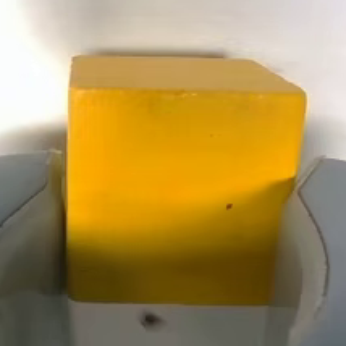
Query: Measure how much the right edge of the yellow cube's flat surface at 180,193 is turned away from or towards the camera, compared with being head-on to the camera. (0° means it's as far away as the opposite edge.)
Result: 6 degrees away from the camera.
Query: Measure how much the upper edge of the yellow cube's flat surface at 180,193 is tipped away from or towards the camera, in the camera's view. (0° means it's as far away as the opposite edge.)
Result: 17 degrees towards the camera.
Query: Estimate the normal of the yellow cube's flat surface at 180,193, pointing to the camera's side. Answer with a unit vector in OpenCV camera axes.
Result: [0.08, 0.26, -0.96]
